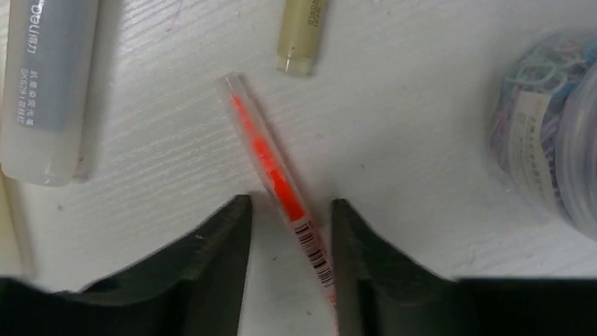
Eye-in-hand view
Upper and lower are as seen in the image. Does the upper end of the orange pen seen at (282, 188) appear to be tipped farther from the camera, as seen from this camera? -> no
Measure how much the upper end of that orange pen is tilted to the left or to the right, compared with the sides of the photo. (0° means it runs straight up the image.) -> 28° to the left
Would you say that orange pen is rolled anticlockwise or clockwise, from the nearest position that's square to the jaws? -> anticlockwise
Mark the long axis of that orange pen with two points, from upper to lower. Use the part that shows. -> (222, 77) and (343, 300)
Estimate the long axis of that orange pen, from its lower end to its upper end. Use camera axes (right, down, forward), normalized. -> (-0.46, -0.87, -0.20)
